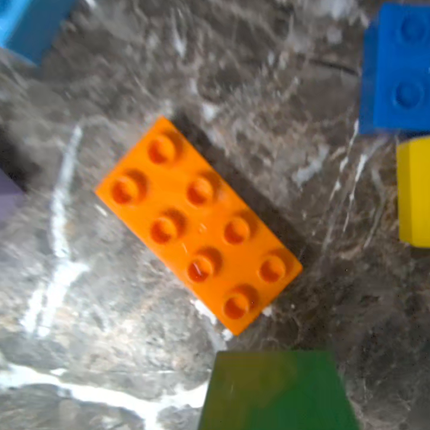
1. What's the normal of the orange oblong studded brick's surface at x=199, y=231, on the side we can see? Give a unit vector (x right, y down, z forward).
[-0.07, 0.02, -1.00]
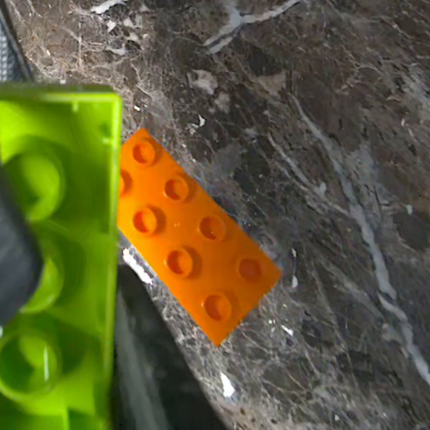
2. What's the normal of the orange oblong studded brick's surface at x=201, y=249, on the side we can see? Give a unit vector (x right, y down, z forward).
[0.16, -0.13, -0.98]
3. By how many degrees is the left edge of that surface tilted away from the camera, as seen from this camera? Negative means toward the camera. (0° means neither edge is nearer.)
-8
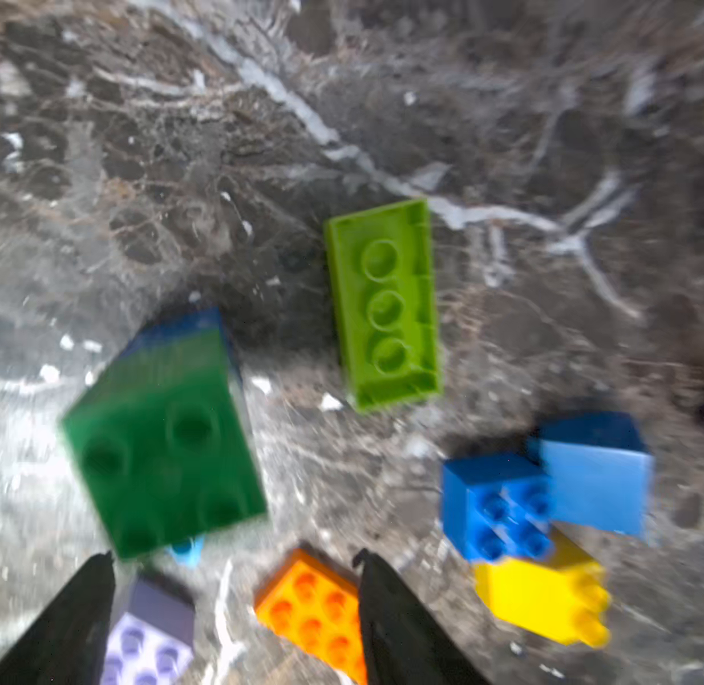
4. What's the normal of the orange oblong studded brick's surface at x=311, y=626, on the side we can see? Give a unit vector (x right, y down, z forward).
[0.31, 0.18, -0.93]
